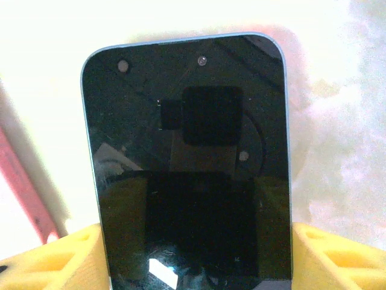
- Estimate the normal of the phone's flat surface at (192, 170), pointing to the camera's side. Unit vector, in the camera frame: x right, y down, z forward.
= [-0.02, 0.10, -0.99]
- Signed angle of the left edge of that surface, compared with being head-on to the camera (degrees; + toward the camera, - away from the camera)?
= -1
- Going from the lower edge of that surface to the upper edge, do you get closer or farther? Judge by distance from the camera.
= Closer
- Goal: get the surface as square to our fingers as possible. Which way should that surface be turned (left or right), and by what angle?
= 0 degrees
